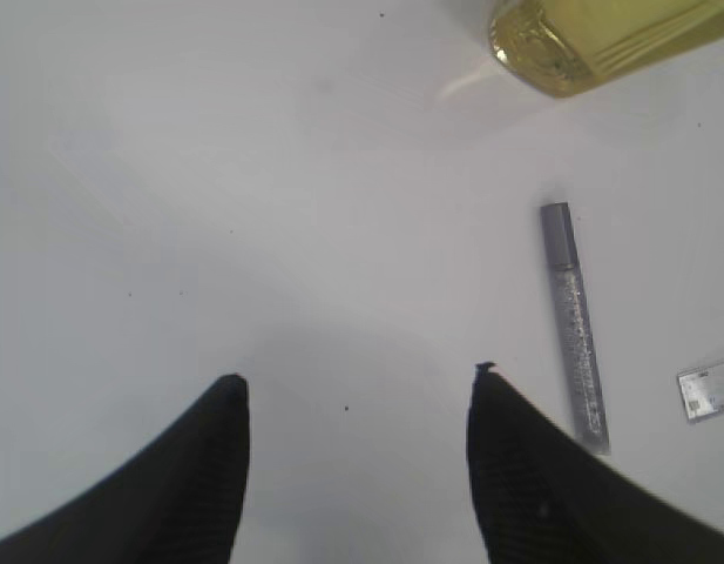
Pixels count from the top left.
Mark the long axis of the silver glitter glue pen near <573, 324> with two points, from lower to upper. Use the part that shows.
<595, 453> and <553, 204>
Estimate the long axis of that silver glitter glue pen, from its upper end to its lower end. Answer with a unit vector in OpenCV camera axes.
x=0.18, y=0.98, z=0.11
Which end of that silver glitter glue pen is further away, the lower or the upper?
lower
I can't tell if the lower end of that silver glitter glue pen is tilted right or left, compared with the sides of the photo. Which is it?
right
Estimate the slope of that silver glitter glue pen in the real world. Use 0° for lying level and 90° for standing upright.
1 degree
